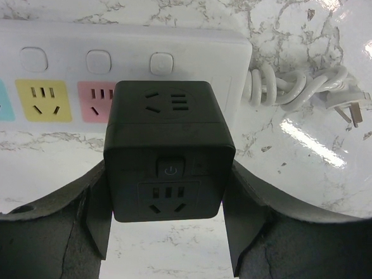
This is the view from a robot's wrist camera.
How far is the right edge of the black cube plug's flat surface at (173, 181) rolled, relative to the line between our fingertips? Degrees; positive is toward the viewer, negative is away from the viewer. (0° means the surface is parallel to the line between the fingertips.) -4
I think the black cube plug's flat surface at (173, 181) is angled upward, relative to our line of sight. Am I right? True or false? false
